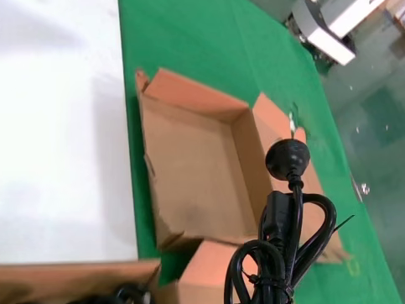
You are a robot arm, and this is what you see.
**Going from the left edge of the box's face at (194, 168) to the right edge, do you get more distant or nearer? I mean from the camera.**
More distant.

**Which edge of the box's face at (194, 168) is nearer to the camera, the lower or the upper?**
The lower edge.

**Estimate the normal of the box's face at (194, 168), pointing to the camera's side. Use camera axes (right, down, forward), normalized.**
x=0.57, y=-0.51, z=-0.64

